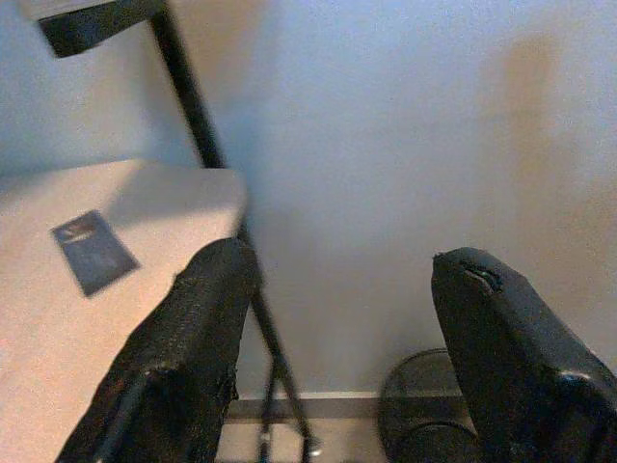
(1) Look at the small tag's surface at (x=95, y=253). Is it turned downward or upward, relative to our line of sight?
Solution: Up
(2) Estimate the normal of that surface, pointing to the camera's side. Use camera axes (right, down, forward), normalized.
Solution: (-0.22, -0.71, -0.67)
